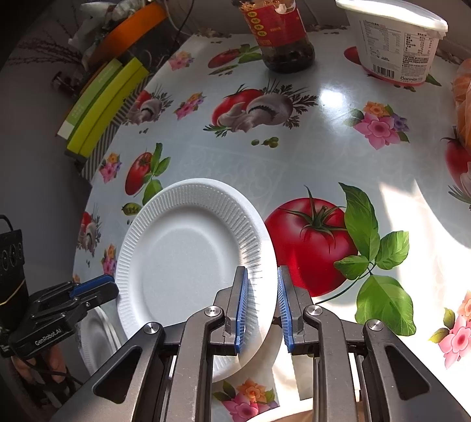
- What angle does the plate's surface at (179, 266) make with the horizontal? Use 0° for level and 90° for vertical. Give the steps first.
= Normal (right, down, forward): [-0.45, -0.33, -0.83]
Up: [-0.47, -0.32, -0.82]
Result: 1°
